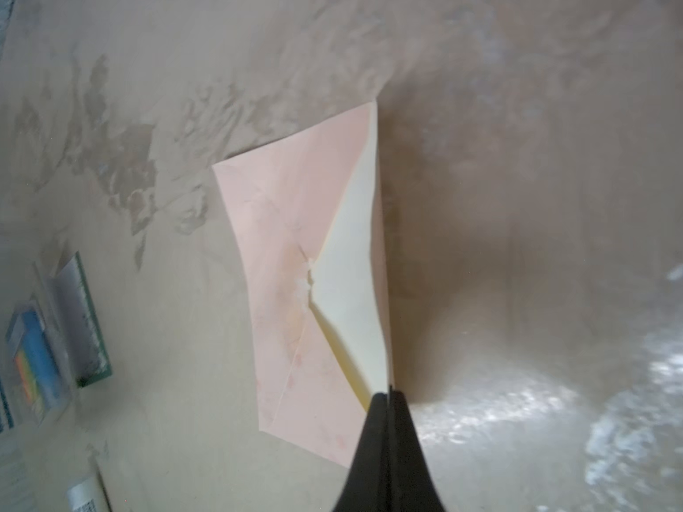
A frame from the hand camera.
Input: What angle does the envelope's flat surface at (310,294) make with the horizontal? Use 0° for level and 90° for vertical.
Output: 3 degrees
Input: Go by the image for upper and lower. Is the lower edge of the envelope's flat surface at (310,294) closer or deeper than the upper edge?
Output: deeper
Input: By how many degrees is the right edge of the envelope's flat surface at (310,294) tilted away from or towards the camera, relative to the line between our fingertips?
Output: 30 degrees towards
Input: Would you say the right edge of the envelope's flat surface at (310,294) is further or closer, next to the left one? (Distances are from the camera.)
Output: closer
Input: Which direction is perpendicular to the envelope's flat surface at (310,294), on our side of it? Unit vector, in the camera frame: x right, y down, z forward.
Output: [-0.62, 0.13, -0.77]
